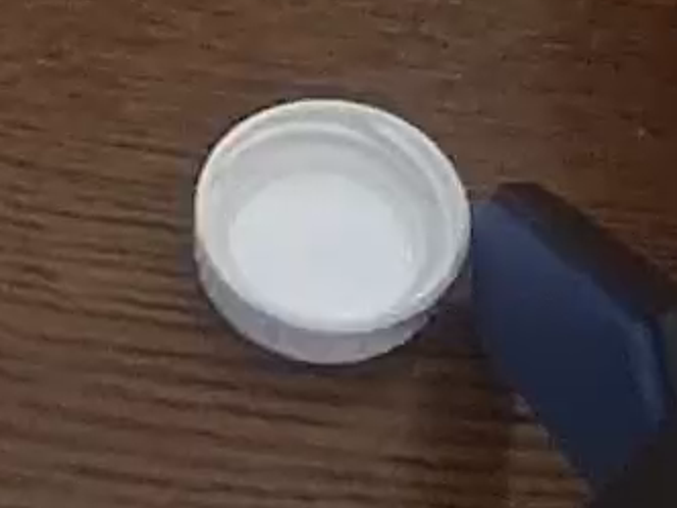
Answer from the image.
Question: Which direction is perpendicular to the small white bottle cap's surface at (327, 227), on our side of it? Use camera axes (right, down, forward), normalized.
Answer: [0.14, -0.48, -0.86]

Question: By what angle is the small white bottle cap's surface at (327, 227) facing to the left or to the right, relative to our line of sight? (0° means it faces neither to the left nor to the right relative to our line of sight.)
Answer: right by 9°

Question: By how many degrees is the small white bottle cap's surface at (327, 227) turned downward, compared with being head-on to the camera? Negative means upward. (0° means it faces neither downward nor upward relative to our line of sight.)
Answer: -30

